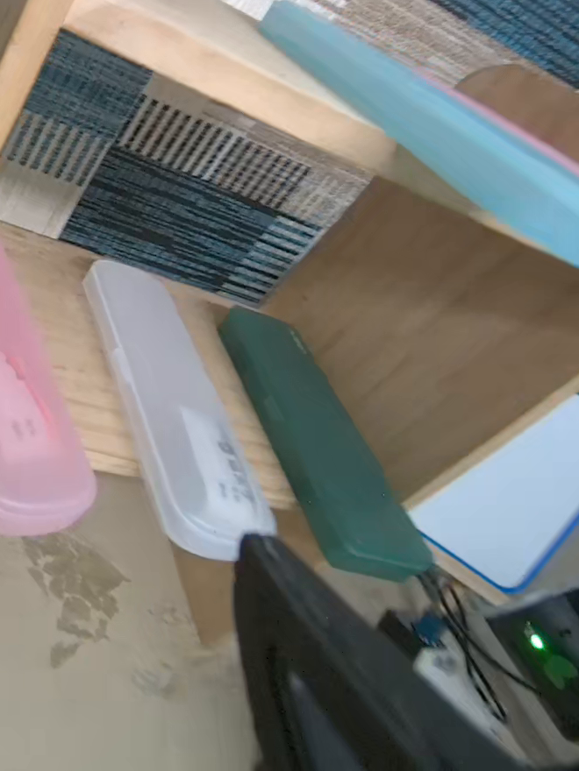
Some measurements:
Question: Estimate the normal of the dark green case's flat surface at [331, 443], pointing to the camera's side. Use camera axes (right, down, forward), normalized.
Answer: [0.57, -0.64, -0.51]

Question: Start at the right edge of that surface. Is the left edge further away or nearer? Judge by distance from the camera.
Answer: nearer

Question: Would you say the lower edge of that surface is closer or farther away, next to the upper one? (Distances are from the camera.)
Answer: closer

